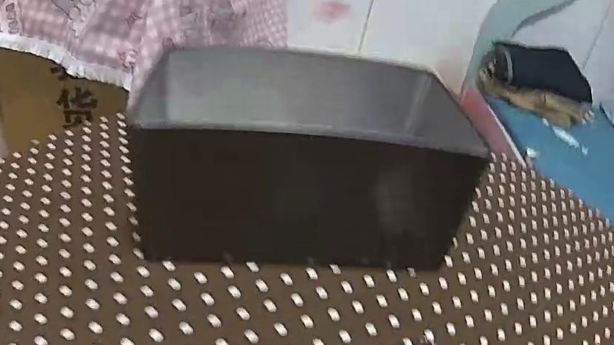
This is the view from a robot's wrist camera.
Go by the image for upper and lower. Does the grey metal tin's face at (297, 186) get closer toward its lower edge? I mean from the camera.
No.

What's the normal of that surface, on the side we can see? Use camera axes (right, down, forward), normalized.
x=0.09, y=0.56, z=-0.82

